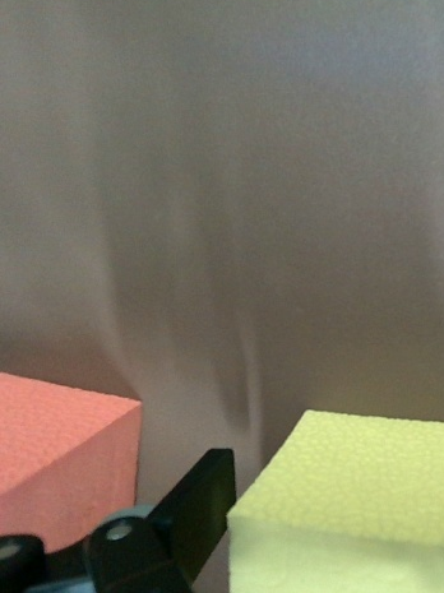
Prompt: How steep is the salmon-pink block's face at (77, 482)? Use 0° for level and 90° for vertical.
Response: 88 deg

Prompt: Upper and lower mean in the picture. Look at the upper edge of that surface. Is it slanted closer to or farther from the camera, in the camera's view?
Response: closer

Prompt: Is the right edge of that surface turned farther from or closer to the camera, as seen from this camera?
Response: farther

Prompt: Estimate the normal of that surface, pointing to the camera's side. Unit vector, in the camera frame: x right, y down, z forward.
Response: (0.90, 0.16, -0.40)

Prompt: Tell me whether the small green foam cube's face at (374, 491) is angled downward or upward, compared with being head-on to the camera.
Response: up

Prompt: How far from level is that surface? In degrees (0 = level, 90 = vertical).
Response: 90 deg

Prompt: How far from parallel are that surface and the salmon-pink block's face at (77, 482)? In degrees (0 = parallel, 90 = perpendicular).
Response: 86 deg

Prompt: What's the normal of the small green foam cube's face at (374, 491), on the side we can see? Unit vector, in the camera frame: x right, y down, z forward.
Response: (0.02, -0.98, -0.20)

